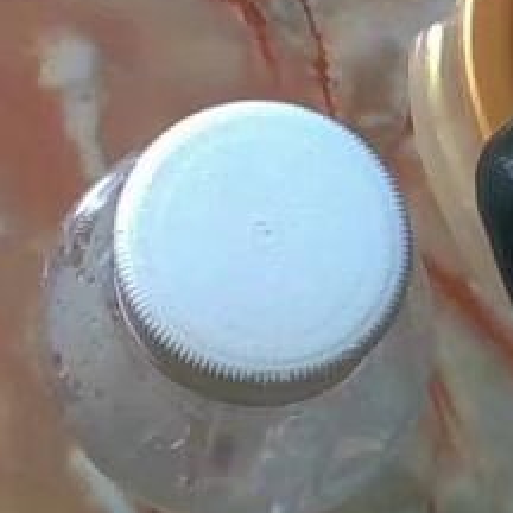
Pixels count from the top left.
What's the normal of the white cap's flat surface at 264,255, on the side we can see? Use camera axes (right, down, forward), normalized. (0.12, -0.33, -0.94)
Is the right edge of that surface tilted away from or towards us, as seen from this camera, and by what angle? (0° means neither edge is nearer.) Away from us by 8°.
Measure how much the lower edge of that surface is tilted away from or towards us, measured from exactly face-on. Towards us by 20°.
